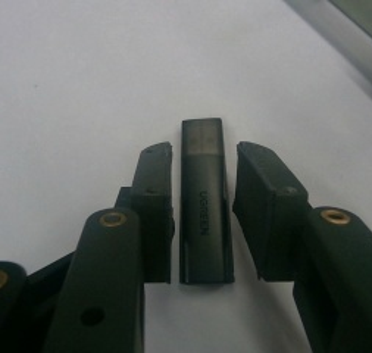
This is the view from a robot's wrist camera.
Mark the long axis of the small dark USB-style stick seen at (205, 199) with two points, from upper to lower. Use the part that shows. (204, 118) and (206, 283)
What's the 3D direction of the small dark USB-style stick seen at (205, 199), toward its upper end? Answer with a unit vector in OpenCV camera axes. x=0.01, y=-0.95, z=0.32
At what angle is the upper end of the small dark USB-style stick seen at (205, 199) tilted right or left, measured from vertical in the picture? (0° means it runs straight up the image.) 1° left
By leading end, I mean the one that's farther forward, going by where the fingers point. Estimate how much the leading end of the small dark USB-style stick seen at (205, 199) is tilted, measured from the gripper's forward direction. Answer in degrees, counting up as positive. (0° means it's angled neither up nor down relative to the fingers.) 53
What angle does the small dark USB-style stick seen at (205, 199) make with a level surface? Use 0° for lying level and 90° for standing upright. 2°
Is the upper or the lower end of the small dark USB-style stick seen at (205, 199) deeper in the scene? upper
